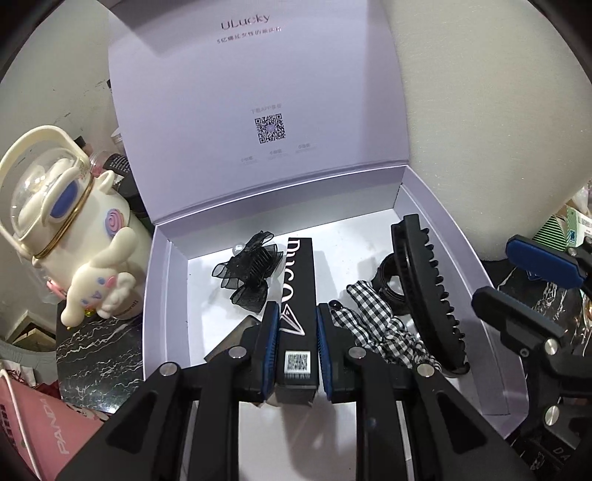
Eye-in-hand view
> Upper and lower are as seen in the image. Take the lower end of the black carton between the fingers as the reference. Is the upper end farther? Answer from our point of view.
Yes
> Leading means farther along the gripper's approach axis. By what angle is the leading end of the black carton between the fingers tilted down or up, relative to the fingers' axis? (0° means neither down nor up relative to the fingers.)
24° up
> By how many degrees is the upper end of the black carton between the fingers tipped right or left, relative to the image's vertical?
1° right
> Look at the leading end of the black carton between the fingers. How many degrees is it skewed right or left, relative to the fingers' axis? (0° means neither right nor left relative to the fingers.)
2° right
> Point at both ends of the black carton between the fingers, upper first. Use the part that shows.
column 300, row 237 and column 298, row 404
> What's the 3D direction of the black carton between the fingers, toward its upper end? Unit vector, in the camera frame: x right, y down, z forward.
(0.02, -0.59, 0.81)
